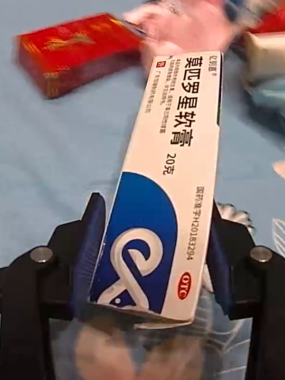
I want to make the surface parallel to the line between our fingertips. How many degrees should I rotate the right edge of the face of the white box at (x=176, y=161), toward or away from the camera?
turn it away from the camera by 14 degrees
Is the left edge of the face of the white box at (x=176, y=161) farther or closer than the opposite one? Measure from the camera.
farther
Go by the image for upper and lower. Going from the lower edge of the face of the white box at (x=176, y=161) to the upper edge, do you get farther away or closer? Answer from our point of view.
farther away
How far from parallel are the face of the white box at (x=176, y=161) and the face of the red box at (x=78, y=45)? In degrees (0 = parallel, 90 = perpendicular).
26 degrees
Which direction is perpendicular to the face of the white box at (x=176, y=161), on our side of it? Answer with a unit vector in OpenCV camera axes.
[-0.24, -0.48, -0.84]
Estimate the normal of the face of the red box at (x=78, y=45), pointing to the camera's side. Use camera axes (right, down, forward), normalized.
[0.22, -0.46, -0.86]
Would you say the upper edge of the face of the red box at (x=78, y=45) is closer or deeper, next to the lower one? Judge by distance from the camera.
deeper
